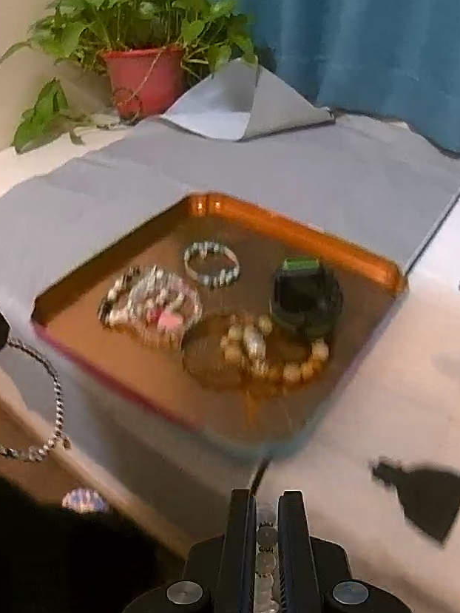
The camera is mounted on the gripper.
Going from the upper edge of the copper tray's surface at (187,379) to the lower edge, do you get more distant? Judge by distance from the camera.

No

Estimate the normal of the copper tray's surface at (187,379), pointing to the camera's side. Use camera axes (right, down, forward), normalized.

[0.00, -0.76, -0.65]

